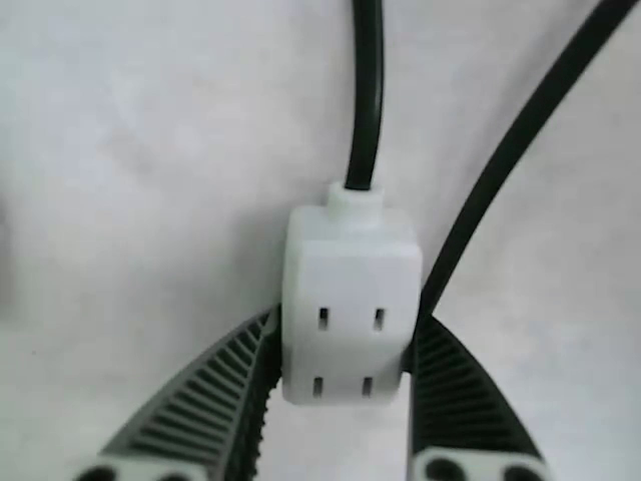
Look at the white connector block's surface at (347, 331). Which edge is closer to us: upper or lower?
upper
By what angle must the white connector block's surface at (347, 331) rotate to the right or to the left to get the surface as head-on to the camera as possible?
turn it 5° left
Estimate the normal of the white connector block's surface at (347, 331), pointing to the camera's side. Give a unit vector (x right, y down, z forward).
[0.03, 0.46, -0.89]
